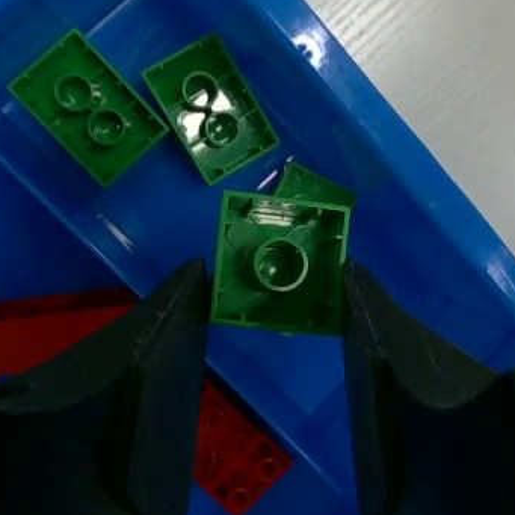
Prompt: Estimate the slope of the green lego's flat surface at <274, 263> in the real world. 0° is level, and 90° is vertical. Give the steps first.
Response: Normal (right, down, forward): (0.11, 0.02, -0.99)
Up: (0.14, 0.16, -0.98)
Result: 8 deg.

